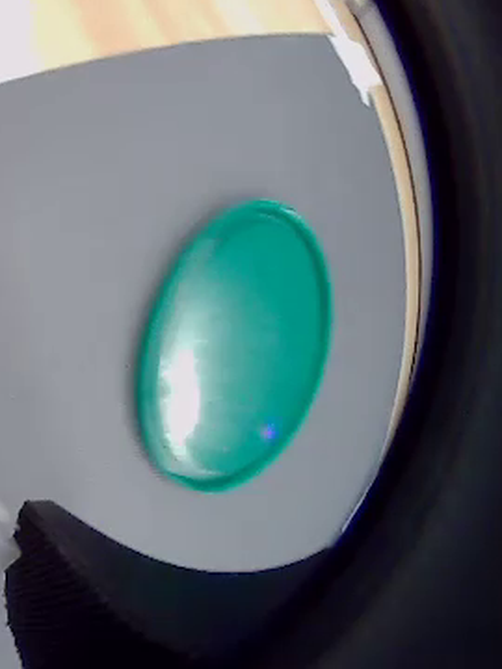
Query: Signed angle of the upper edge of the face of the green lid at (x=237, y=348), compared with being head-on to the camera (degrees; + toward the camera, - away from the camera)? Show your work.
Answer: Normal (right, down, forward): (0.63, 0.06, -0.77)
Result: 6
